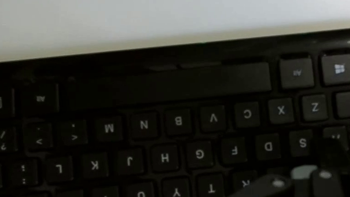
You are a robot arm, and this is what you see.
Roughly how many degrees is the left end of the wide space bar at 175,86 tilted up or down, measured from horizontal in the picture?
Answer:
down by 6 deg
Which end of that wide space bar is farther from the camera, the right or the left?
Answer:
left
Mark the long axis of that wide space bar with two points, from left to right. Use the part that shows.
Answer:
67,98 and 270,75
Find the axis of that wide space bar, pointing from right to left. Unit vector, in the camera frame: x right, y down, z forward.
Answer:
x=-0.97, y=0.12, z=0.22
